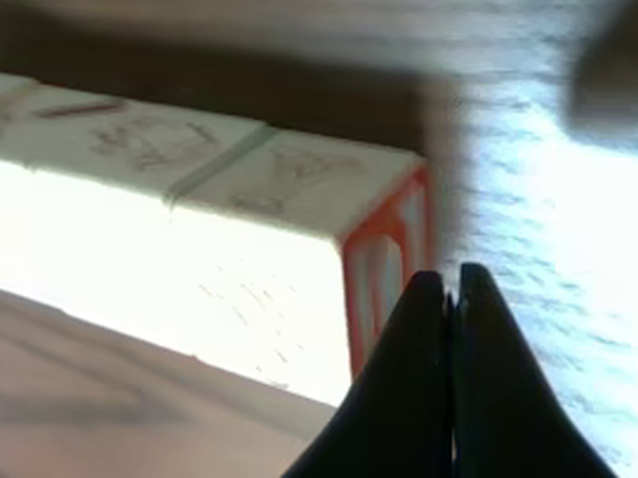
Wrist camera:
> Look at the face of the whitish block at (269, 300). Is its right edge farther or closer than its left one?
Closer.
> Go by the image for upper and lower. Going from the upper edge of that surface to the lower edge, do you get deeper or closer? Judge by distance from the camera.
Deeper.
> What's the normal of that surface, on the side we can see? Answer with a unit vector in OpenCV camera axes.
[-0.51, 0.46, -0.73]
